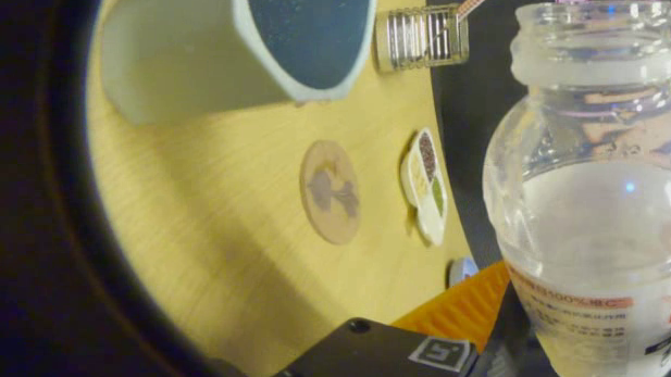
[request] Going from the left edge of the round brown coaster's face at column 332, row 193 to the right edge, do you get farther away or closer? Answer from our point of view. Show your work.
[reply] Normal (right, down, forward): [0.84, -0.12, -0.53]
Result: Farther away.
